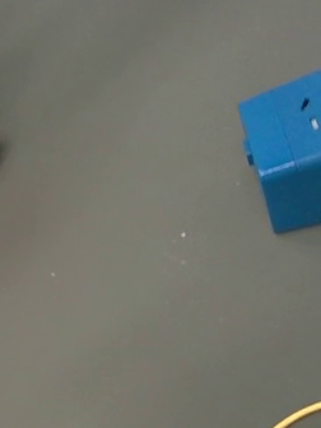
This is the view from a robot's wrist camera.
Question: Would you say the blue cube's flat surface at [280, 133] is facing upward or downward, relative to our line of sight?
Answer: Up

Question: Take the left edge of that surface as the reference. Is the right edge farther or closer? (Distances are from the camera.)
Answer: Closer

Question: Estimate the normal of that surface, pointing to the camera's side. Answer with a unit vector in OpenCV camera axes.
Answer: (-0.27, -0.55, -0.79)

